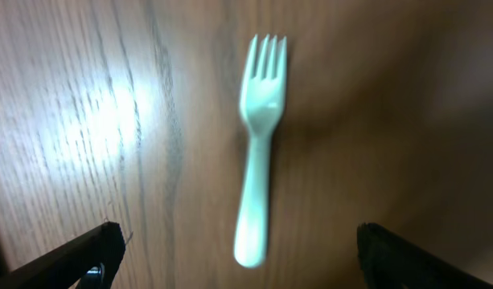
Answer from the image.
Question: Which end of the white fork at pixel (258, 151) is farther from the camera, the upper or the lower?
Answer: lower

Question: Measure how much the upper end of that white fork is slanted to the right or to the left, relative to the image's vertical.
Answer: 4 degrees right

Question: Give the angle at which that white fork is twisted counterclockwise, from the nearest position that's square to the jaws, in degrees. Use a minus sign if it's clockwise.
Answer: -2

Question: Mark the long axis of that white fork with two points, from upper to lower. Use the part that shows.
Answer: (267, 35) and (249, 267)

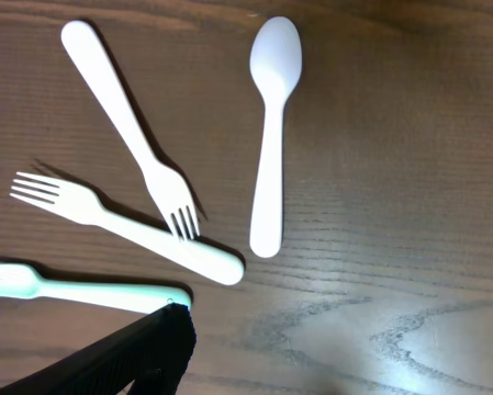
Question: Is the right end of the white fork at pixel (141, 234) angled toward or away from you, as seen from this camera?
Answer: toward

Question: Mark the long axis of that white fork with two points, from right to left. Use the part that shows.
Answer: (241, 278) and (13, 177)

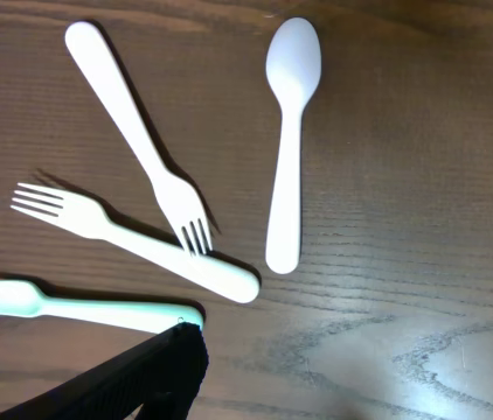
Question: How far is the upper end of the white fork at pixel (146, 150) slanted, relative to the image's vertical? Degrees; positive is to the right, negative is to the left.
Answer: -31

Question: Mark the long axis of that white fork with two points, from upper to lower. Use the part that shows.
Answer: (70, 24) and (207, 251)

